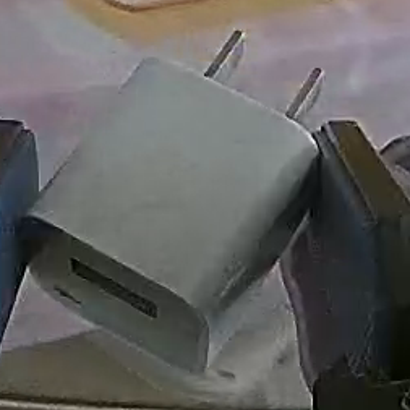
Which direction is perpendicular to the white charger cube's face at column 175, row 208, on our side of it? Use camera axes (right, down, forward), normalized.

(0.01, -0.54, -0.84)

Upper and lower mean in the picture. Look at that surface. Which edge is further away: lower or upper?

upper

